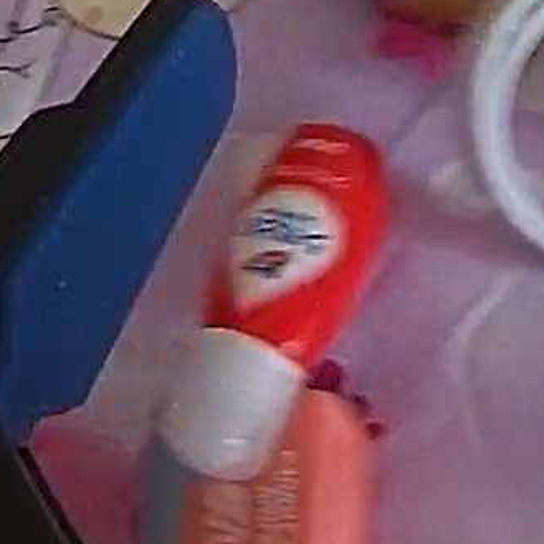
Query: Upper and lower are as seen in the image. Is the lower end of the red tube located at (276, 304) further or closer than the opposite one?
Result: Closer
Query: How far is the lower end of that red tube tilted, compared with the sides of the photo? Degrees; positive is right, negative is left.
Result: -24
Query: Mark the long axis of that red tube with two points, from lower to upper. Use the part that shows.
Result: (200, 474) and (355, 133)
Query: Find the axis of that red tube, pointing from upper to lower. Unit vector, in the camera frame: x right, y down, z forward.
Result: x=-0.40, y=0.83, z=-0.38
